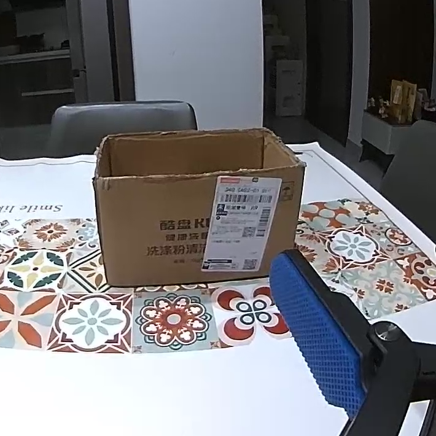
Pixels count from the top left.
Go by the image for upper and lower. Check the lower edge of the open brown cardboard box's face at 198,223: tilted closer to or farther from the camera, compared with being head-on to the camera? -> farther from the camera
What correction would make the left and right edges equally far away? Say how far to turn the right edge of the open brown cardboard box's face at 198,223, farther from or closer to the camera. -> turn it closer to the camera by 9 degrees
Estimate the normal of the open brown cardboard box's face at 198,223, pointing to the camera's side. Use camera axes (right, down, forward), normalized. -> [0.18, 0.52, -0.84]
